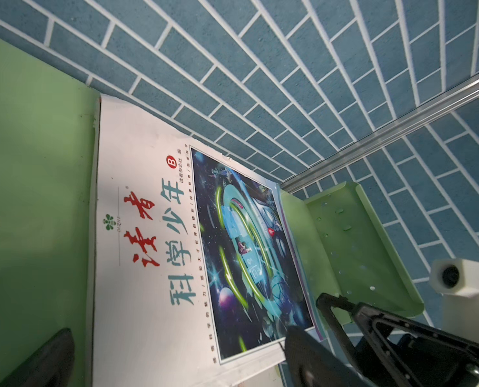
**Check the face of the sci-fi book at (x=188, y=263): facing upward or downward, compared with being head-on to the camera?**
up

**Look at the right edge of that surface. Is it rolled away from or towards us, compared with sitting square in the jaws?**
away

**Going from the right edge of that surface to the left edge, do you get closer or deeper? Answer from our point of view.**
closer

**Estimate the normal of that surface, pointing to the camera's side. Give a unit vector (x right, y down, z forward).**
[0.78, -0.43, -0.45]

